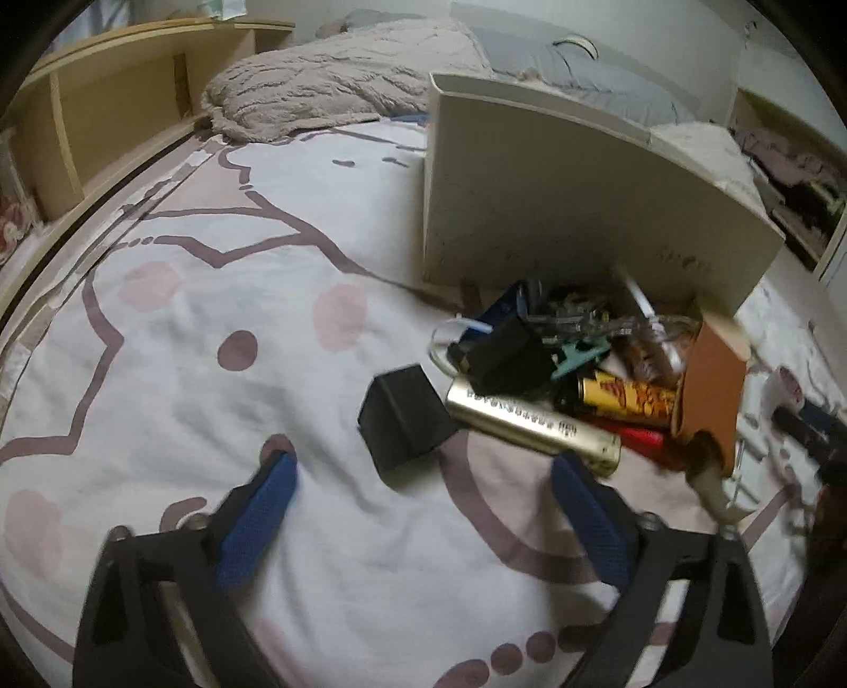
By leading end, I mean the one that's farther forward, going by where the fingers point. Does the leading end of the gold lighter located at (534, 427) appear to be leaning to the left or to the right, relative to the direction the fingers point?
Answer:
To the left
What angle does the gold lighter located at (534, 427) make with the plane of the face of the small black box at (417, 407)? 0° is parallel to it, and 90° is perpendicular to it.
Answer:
9°
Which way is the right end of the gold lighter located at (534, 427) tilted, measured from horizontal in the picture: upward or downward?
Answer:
Downward
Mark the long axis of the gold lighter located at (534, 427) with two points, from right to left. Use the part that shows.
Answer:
(622, 454) and (446, 398)
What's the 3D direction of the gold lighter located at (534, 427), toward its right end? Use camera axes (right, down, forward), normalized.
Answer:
x=0.94, y=0.30, z=-0.18
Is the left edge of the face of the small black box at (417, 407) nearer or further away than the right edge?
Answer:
Nearer
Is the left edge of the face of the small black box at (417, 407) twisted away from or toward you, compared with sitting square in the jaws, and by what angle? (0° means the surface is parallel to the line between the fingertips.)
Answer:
13° toward me
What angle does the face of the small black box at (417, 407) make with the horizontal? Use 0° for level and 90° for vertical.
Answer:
5°
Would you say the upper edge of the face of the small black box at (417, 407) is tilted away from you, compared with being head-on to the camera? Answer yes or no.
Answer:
Yes
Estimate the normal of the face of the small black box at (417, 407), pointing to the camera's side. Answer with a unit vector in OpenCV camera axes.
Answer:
x=0.25, y=-0.66, z=-0.71
